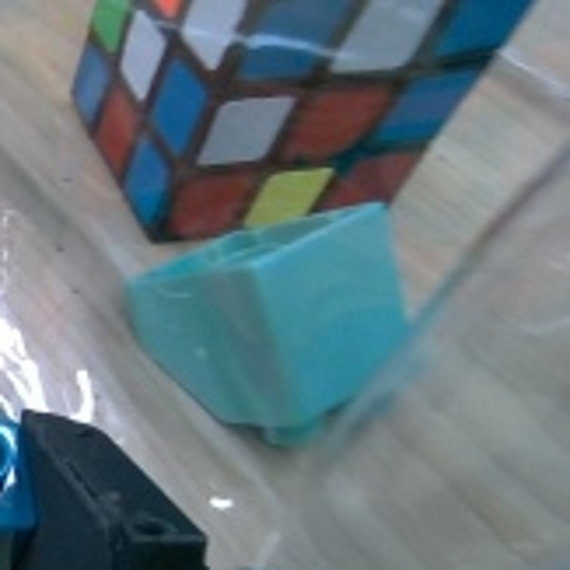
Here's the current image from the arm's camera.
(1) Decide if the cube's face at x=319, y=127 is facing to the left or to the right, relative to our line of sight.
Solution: to the right
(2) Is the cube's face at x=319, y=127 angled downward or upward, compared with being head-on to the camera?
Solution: downward
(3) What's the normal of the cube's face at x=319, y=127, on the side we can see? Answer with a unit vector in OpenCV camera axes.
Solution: (0.45, 0.73, -0.52)
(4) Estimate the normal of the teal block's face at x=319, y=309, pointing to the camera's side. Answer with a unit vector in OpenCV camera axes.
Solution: (0.74, 0.04, -0.67)
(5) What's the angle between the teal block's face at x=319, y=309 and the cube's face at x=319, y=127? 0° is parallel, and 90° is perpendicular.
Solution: 45°
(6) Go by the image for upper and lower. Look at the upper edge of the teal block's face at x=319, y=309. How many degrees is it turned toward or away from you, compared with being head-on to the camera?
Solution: 6° toward me
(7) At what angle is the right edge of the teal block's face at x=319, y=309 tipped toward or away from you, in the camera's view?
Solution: 50° away from me
